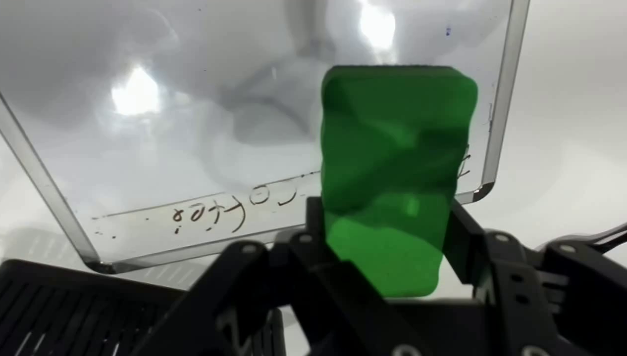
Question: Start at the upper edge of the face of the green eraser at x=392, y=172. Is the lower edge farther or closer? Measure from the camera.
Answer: Farther.

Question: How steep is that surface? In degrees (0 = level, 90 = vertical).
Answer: 13°.

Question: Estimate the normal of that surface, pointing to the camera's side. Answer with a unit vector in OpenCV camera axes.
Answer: x=-0.02, y=0.39, z=-0.92

